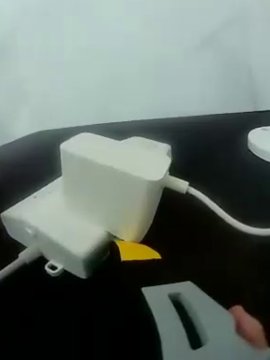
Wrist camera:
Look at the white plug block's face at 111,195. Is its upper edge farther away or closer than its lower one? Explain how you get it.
Normal (right, down, forward): (-0.33, 0.48, -0.81)
Result: Closer.
